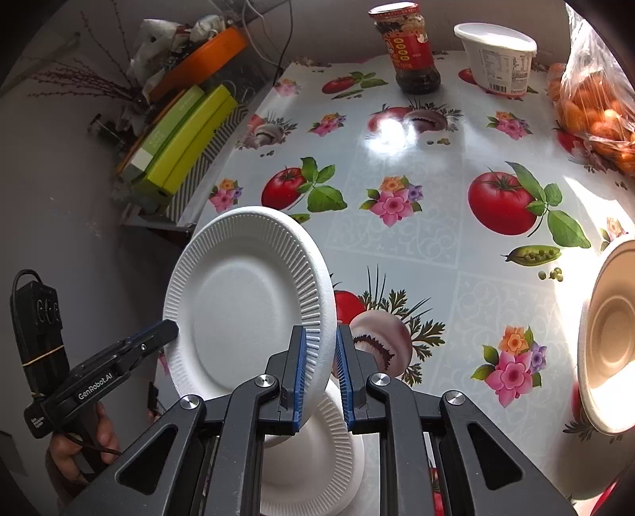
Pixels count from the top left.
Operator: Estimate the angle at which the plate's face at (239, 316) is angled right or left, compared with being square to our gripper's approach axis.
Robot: 31° left
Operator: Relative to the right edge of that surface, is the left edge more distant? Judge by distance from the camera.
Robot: Yes
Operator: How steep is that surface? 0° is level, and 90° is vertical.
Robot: 7°
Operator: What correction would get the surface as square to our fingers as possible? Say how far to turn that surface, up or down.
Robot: Turn it 30° down
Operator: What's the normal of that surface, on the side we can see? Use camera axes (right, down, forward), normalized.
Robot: [-0.45, -0.27, -0.85]
